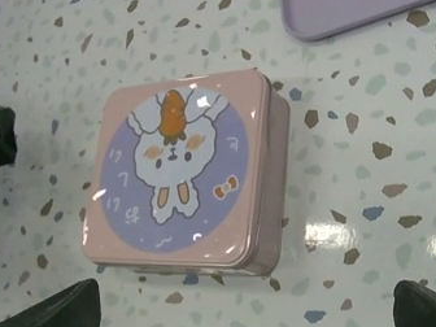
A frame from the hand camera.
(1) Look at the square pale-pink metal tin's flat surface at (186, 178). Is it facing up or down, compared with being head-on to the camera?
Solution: Up.
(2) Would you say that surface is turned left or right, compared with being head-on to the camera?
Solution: Left.
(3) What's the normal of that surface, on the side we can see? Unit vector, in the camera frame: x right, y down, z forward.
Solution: x=-0.48, y=-0.34, z=-0.81
